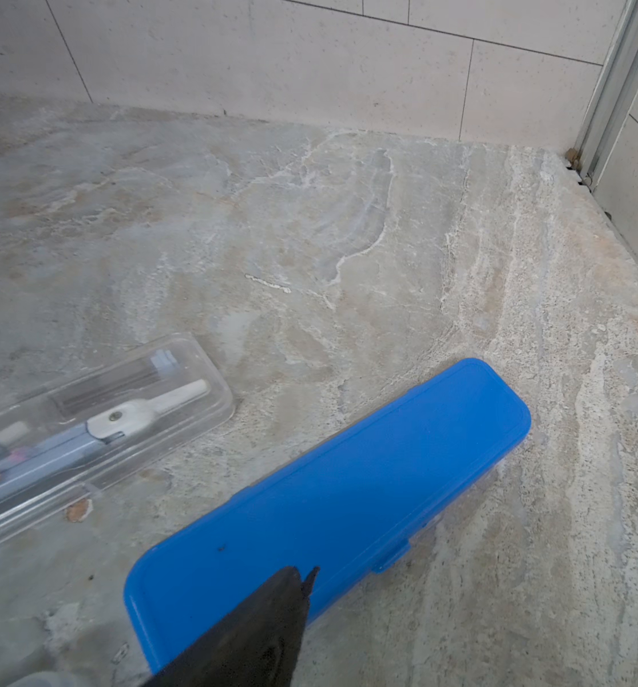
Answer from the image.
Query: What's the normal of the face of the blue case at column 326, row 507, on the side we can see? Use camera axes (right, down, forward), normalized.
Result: x=-0.09, y=-0.65, z=-0.76
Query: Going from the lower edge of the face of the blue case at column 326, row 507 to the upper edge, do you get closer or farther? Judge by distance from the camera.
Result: Farther.
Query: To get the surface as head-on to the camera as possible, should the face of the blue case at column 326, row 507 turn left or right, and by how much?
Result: Turn it 6° right.
